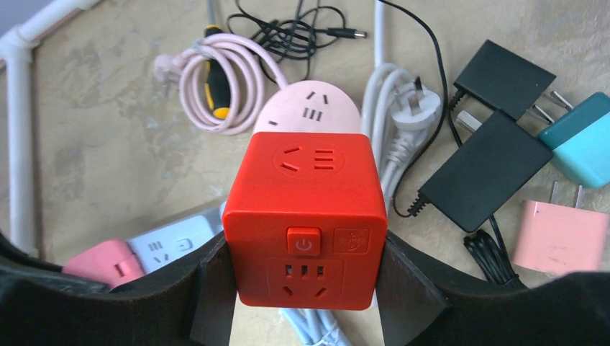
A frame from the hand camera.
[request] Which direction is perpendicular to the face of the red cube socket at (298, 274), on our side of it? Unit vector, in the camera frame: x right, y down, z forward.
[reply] x=-0.05, y=0.55, z=-0.84
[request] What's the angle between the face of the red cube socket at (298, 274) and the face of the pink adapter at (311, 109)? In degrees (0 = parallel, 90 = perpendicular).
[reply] 40 deg
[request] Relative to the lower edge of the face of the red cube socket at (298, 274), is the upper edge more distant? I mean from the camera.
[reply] no
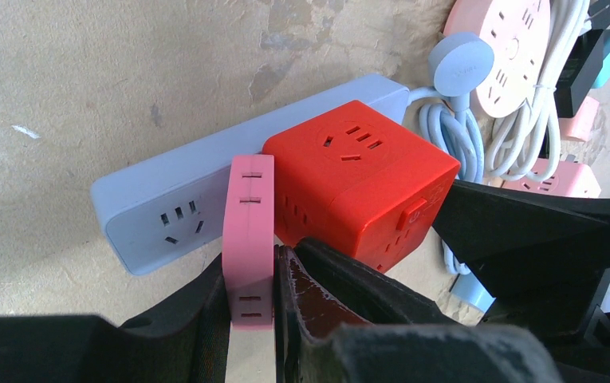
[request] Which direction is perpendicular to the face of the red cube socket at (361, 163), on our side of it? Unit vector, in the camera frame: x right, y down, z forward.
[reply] x=0.05, y=-0.68, z=-0.74
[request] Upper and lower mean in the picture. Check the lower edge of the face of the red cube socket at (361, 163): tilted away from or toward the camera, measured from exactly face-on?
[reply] toward the camera
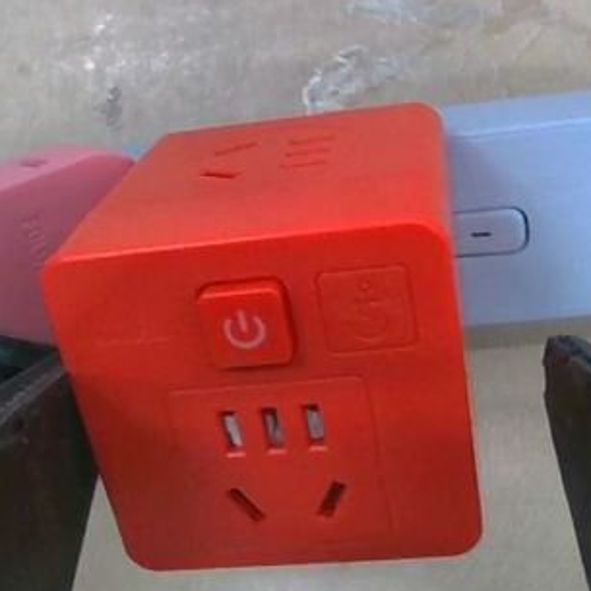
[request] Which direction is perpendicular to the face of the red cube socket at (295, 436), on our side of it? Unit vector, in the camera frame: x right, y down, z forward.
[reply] x=-0.13, y=0.45, z=-0.88
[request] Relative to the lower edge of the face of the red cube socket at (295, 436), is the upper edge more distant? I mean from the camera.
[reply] no
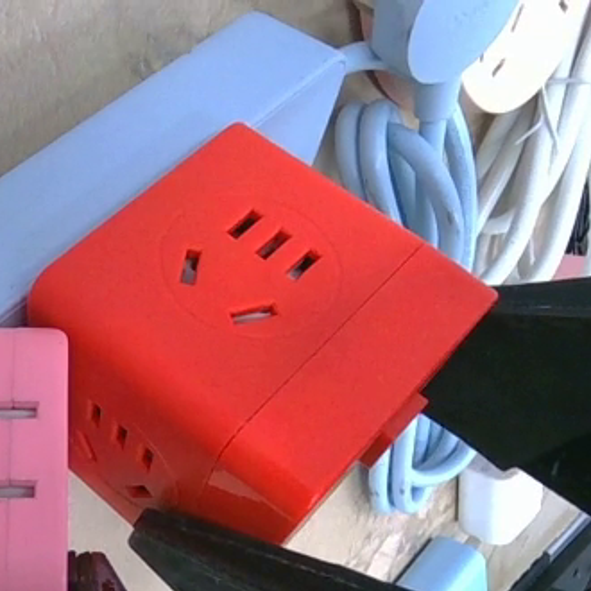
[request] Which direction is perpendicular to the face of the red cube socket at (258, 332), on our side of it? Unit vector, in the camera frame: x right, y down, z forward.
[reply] x=0.24, y=-0.60, z=-0.76
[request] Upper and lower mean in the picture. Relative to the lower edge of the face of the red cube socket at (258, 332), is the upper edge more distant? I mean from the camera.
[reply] yes
